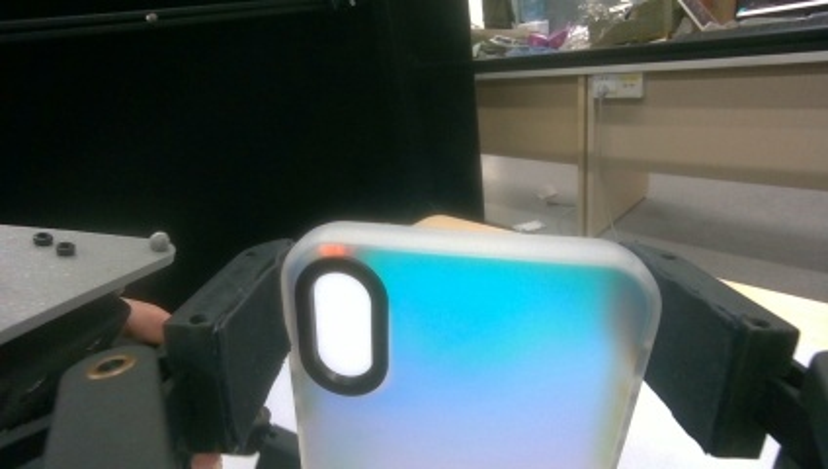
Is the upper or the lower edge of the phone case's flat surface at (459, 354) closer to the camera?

the upper edge

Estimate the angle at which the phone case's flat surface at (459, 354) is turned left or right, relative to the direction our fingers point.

left by 4 degrees

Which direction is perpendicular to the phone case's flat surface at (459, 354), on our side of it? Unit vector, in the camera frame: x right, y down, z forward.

x=-0.07, y=0.30, z=-0.95

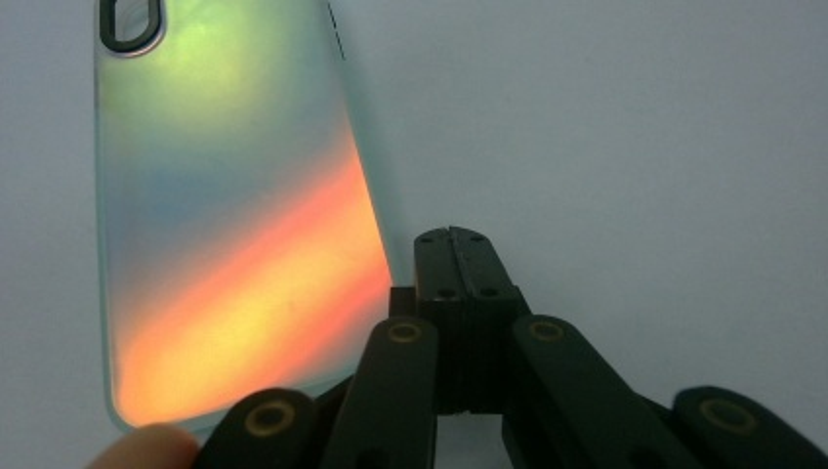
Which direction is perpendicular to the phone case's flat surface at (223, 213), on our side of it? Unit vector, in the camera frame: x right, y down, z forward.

x=-0.01, y=-0.31, z=-0.95

